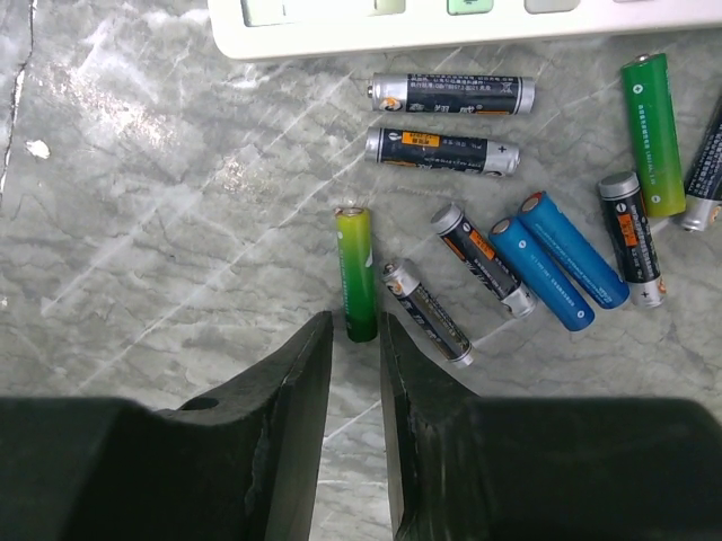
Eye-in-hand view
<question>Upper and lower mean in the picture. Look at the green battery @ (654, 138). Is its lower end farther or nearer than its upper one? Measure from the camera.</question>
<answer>farther</answer>
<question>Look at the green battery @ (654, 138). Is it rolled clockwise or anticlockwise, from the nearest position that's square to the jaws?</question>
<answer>anticlockwise</answer>
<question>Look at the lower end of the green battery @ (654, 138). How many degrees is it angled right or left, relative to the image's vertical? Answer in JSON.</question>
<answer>{"direction": "right", "degrees": 9}</answer>
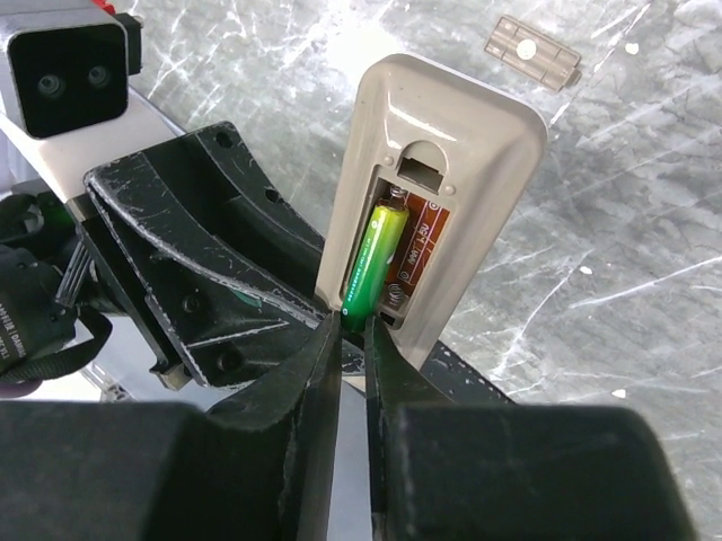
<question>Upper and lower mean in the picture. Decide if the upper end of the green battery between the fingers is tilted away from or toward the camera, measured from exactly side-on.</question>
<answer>toward</answer>
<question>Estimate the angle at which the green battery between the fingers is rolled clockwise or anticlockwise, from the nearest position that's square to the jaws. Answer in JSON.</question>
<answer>{"direction": "clockwise", "degrees": 17}</answer>
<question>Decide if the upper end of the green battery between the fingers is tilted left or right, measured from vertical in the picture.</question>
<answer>right</answer>
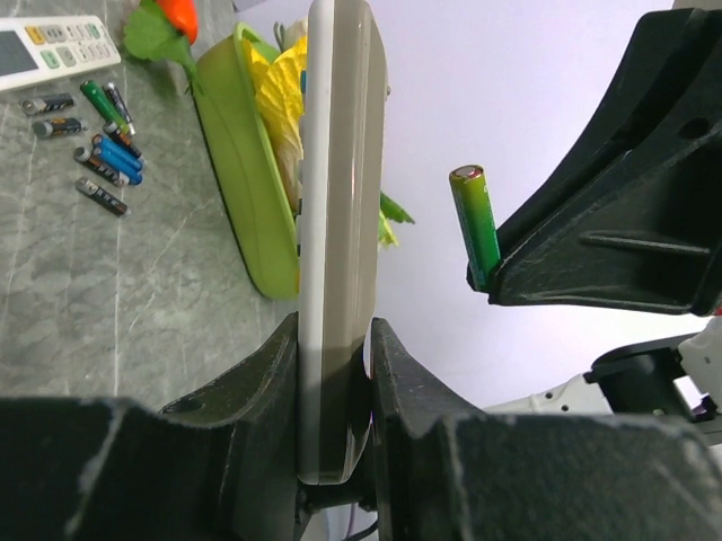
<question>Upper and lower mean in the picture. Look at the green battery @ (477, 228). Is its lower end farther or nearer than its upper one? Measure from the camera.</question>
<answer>farther</answer>
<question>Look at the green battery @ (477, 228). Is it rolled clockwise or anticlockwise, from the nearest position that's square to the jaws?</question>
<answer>anticlockwise</answer>
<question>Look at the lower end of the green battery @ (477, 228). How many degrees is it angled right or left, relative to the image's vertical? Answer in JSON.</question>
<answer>{"direction": "right", "degrees": 10}</answer>
